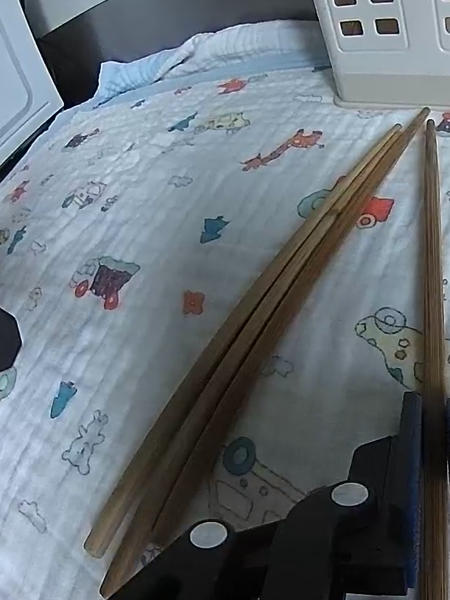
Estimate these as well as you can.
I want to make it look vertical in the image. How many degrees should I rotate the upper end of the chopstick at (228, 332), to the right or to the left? turn it 36° to the left
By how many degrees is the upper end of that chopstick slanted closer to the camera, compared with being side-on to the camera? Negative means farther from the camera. -21
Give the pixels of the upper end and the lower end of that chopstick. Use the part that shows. (397, 126) and (91, 554)
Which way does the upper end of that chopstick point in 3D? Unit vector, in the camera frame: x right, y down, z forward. (0.59, -0.74, 0.30)
